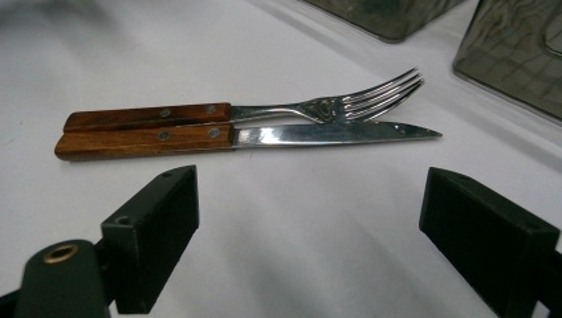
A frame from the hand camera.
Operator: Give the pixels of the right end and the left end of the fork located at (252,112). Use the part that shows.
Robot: (423,103) and (62,122)
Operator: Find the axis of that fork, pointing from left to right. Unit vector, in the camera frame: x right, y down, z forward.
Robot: x=1.00, y=-0.05, z=0.00
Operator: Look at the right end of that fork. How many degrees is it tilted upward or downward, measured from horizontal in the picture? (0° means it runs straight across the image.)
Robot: 3 deg up.
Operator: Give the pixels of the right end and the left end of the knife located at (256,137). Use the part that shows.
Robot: (440,129) and (54,147)
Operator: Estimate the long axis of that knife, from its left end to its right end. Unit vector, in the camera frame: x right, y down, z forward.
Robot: x=1.00, y=-0.05, z=-0.01
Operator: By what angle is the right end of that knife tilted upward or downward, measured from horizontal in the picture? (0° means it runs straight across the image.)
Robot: 3 deg up.
